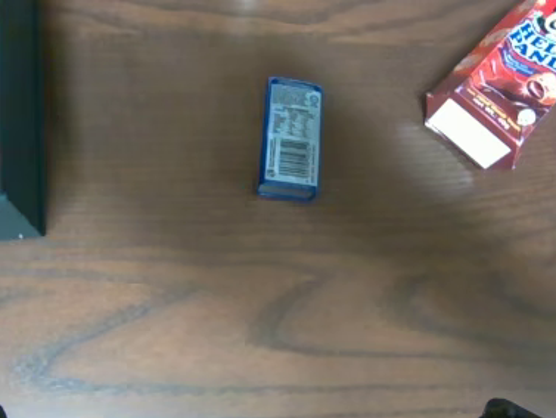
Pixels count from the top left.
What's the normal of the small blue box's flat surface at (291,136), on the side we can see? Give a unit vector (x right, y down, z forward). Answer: (0.23, -0.30, -0.93)
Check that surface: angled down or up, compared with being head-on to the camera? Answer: up
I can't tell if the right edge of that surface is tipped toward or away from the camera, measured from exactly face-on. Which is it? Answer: away
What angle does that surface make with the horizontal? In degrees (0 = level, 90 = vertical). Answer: 1°
